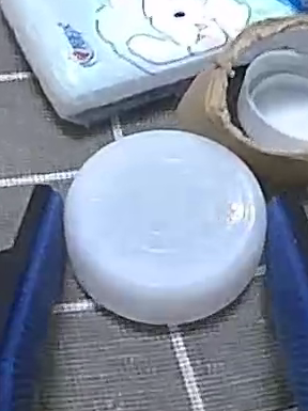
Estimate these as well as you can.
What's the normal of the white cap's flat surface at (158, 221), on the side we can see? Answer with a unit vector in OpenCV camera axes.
x=0.01, y=-0.40, z=-0.92
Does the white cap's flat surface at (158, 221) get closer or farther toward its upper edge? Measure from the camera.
Farther.
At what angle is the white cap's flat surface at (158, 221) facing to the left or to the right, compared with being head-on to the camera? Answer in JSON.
{"direction": "right", "degrees": 1}
